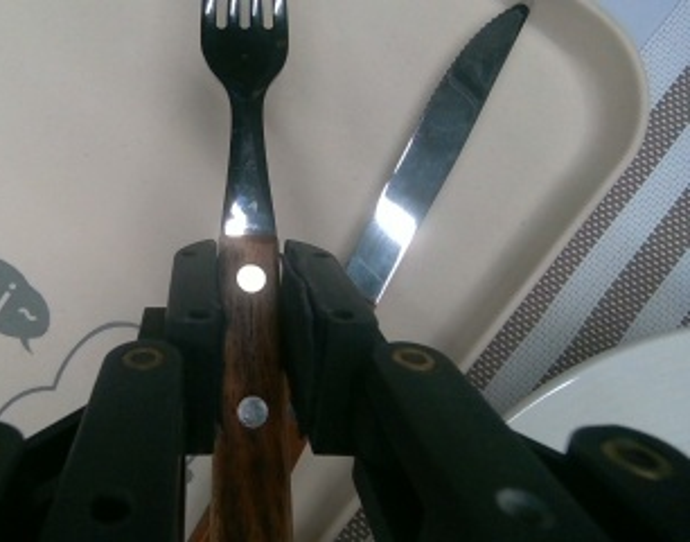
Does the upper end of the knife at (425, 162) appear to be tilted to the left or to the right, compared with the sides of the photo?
Right.
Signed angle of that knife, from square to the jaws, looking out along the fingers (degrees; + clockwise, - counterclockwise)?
31
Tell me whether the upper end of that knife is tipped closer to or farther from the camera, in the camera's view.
Farther.
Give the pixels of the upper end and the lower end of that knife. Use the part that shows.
(510, 1) and (357, 293)
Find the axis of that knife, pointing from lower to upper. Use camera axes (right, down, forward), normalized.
(0.45, -0.87, 0.20)
